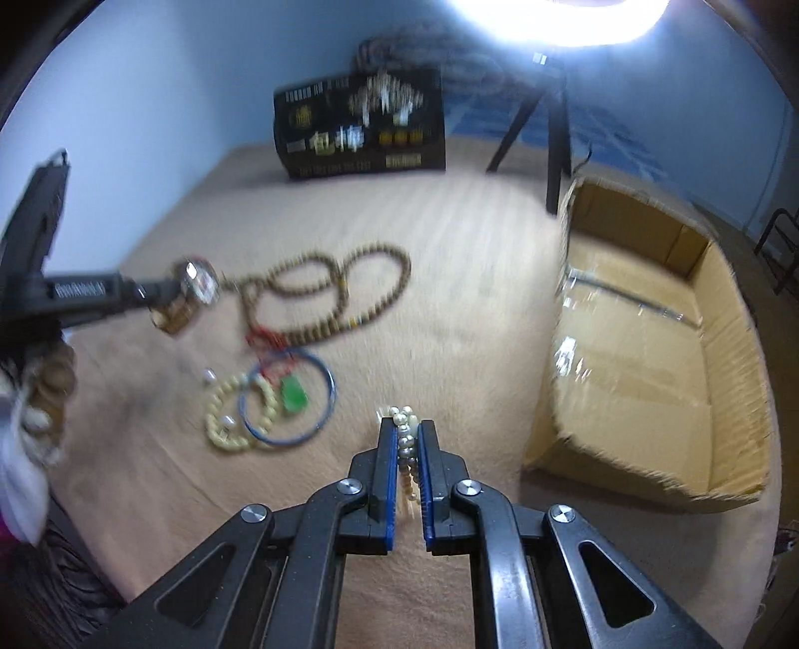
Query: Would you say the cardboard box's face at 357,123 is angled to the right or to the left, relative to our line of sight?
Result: to the left
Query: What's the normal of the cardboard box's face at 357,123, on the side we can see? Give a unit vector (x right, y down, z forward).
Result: [-0.12, 0.52, -0.85]
